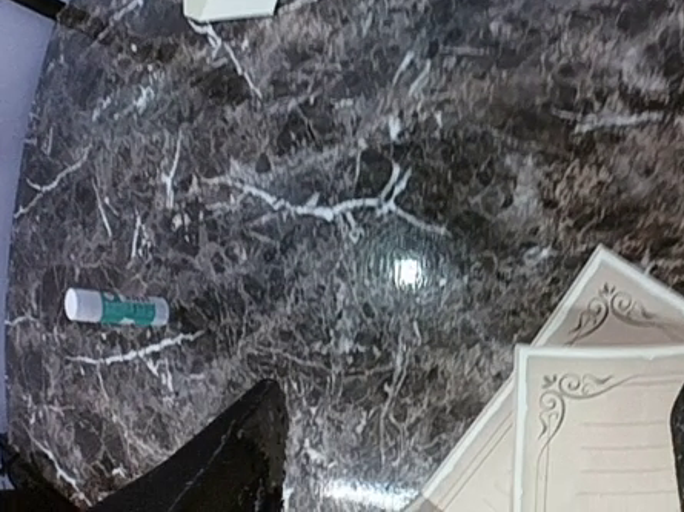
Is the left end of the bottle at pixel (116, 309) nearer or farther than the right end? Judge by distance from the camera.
nearer
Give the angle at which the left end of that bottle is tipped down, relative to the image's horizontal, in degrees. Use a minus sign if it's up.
-7
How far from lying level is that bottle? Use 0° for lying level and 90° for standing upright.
88°
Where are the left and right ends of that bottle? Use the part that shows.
(64, 303) and (168, 315)
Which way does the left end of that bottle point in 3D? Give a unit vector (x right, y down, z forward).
(-0.60, -0.11, -0.79)
